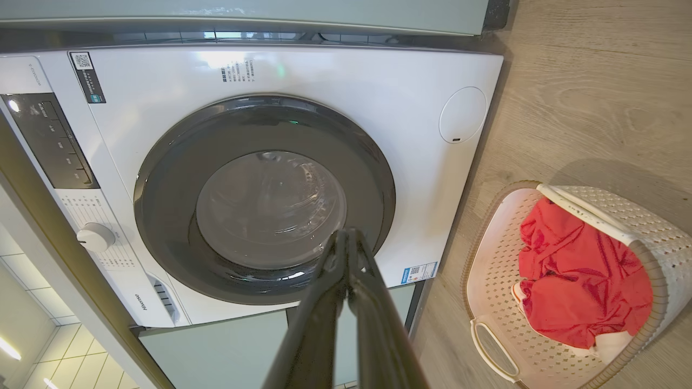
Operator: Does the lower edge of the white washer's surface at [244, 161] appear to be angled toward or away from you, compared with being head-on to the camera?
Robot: away
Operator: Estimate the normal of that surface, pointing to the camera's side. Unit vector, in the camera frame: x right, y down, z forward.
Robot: x=0.25, y=0.50, z=-0.83
